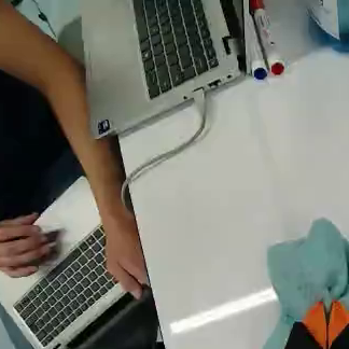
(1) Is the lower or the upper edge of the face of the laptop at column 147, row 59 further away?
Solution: The upper edge
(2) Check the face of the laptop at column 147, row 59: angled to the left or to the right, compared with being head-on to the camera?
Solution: To the left
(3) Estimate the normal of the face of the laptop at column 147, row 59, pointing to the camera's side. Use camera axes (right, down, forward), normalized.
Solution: x=-0.61, y=-0.40, z=-0.68
